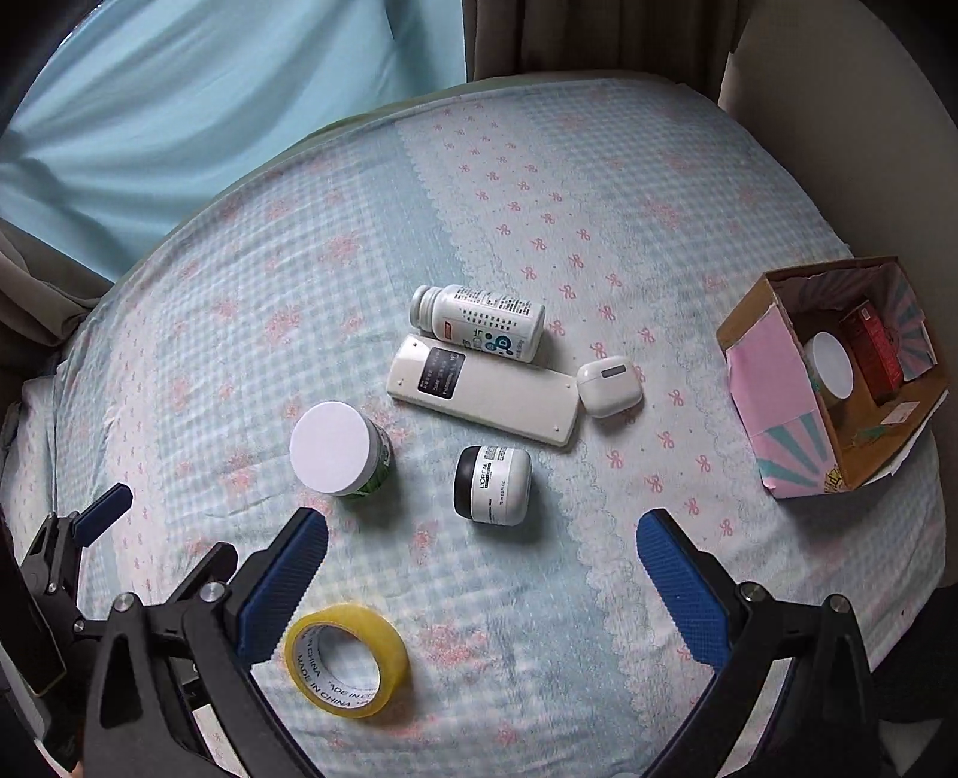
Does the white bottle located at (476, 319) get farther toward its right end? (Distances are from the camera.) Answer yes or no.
no
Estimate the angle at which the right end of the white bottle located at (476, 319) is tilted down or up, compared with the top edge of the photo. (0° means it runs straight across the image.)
12° down
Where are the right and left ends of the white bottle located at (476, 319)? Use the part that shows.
(541, 334) and (410, 307)
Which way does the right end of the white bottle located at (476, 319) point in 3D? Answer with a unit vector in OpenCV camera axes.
x=0.94, y=0.24, z=-0.24
